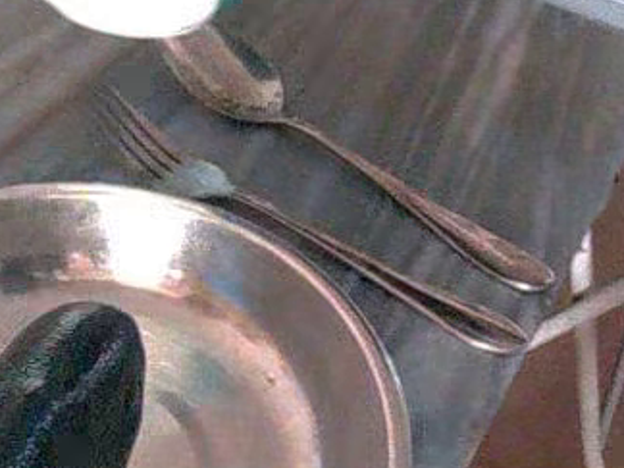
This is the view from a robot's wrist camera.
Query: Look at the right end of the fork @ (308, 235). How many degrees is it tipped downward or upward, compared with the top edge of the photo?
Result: Downward by 28 degrees.
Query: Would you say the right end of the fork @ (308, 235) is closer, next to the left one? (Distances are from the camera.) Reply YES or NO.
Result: YES
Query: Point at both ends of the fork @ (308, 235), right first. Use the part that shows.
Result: (524, 348) and (82, 117)
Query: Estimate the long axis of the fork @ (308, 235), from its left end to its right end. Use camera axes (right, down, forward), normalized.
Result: [0.86, 0.45, -0.25]
